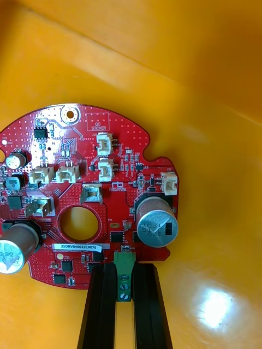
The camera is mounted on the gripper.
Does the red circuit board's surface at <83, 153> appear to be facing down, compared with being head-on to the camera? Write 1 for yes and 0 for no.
1
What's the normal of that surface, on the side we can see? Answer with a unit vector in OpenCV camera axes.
[0.02, 0.25, -0.97]
